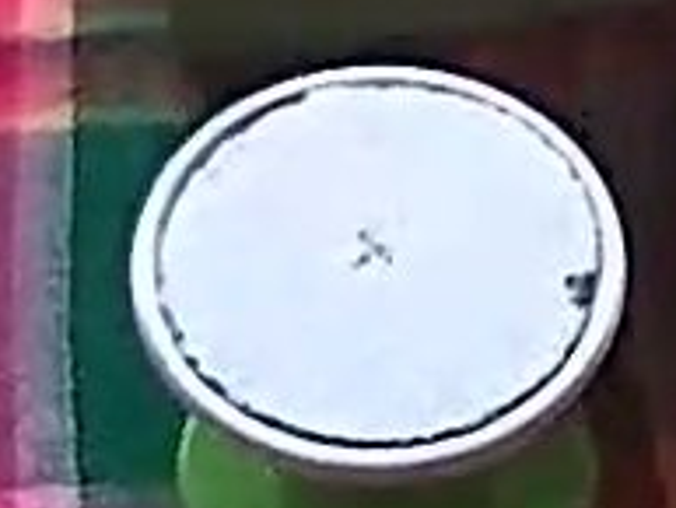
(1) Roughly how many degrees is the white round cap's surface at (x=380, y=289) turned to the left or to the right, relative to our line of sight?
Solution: Left by 3 degrees.
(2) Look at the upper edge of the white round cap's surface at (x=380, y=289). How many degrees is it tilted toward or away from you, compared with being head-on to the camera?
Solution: Away by 36 degrees.
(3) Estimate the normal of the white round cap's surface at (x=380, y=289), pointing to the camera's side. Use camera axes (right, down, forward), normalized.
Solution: x=-0.05, y=-0.59, z=-0.80
